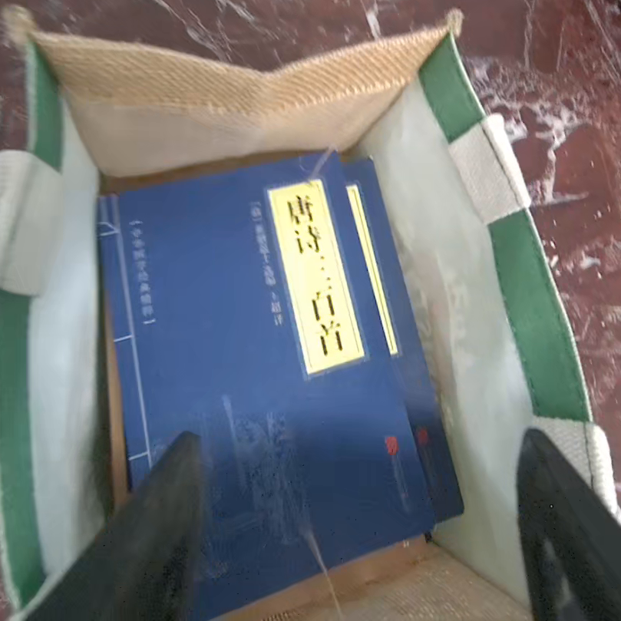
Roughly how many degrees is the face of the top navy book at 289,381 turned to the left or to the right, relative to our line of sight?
4 degrees right
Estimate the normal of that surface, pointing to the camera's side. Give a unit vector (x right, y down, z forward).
x=0.11, y=-0.05, z=-0.99
